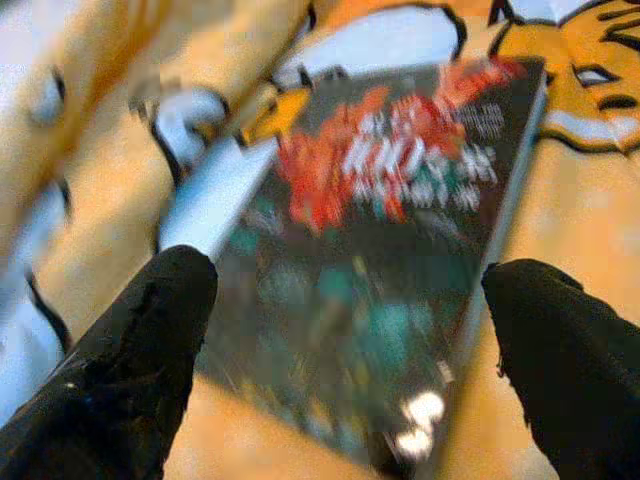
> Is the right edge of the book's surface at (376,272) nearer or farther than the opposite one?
Nearer
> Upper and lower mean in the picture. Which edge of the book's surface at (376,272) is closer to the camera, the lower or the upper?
The lower edge
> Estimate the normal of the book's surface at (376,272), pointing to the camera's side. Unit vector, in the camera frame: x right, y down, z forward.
(-0.45, -0.53, -0.72)
